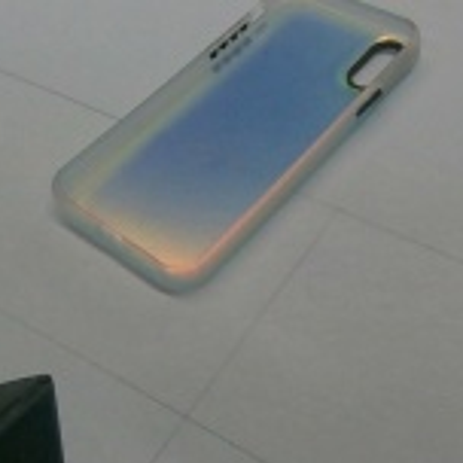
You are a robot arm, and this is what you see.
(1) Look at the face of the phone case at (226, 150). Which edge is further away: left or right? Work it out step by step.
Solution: Normal (right, down, forward): (-0.19, -0.61, -0.77)
Result: The left edge
